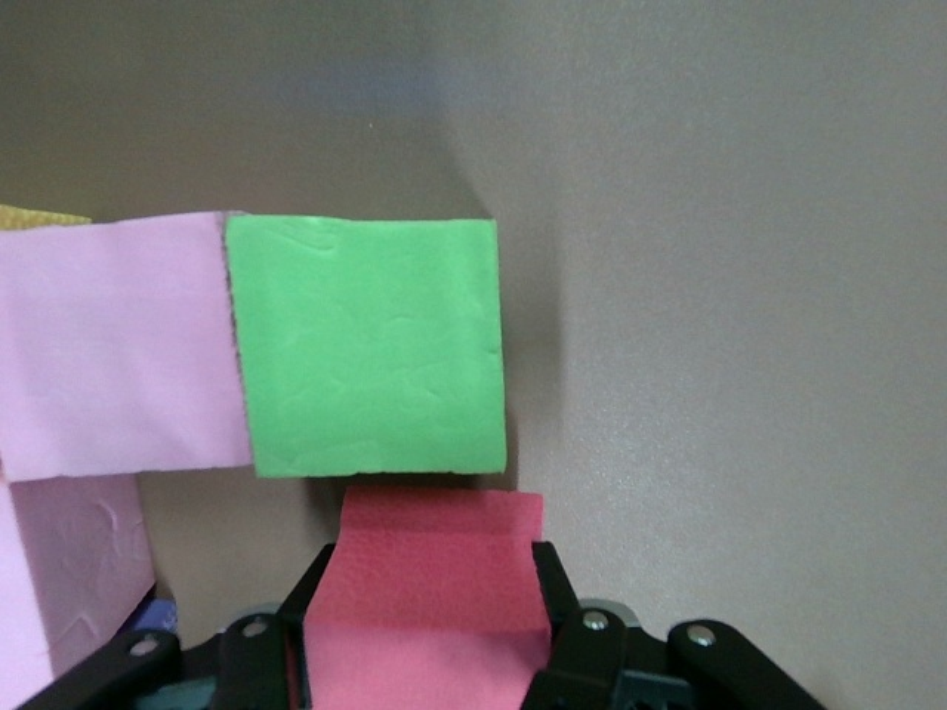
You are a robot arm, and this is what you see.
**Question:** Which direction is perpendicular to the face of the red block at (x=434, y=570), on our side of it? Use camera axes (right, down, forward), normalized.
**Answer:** x=0.02, y=-0.95, z=-0.30

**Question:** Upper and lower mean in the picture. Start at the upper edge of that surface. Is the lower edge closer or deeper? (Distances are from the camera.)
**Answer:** closer

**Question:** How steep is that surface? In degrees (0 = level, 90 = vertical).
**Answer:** 83°

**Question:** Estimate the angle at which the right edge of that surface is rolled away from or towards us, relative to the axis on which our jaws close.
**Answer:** away by 2°

